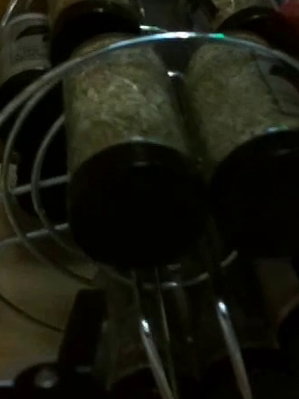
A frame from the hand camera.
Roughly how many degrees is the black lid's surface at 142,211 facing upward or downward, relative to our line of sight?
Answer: 31 deg down
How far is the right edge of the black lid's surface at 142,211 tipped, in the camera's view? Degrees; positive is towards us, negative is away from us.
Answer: -4
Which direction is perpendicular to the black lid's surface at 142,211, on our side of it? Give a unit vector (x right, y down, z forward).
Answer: x=0.07, y=0.50, z=-0.86
